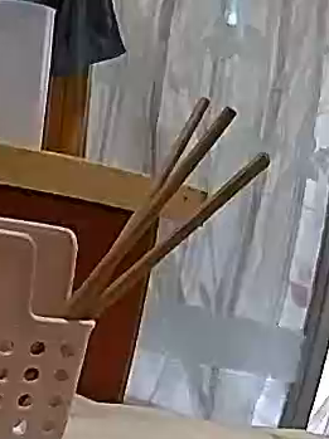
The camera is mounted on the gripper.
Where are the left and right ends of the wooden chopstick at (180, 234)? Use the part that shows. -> (89, 313) and (268, 155)
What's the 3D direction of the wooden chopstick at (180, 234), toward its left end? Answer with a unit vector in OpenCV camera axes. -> [-0.76, 0.65, 0.05]
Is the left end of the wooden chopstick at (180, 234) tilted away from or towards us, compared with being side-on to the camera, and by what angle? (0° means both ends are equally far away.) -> 3 degrees away
